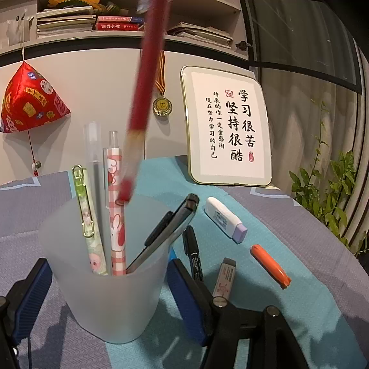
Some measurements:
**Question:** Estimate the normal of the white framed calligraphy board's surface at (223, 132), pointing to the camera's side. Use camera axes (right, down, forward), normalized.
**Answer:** (0.24, 0.03, -0.97)

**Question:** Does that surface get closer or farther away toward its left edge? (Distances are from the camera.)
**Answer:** closer

